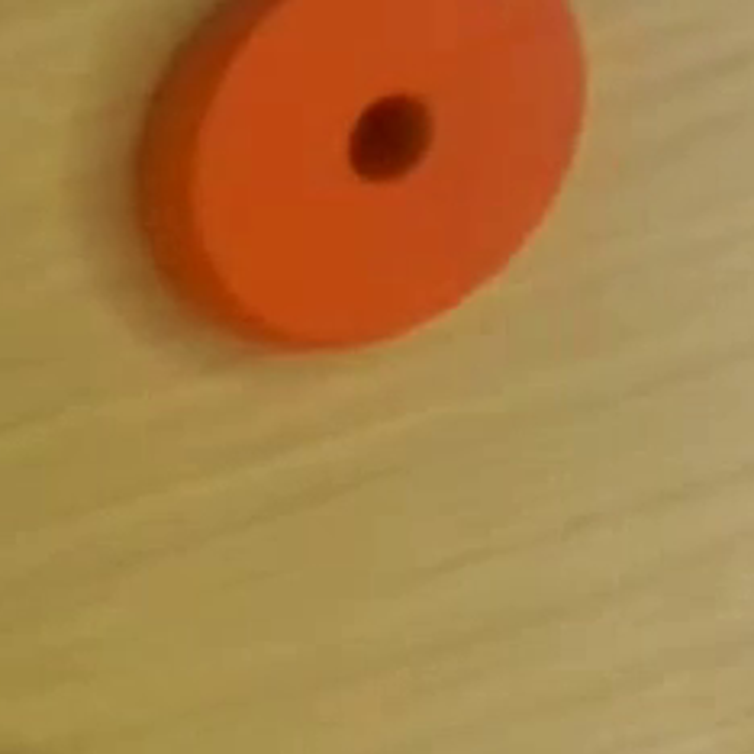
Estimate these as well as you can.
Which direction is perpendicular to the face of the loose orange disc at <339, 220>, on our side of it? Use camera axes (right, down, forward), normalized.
x=0.46, y=0.14, z=-0.87
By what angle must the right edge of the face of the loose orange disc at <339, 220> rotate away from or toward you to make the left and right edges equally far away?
turn it toward me by 27 degrees
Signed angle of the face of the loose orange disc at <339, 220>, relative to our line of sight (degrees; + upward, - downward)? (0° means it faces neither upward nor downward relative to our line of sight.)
-6
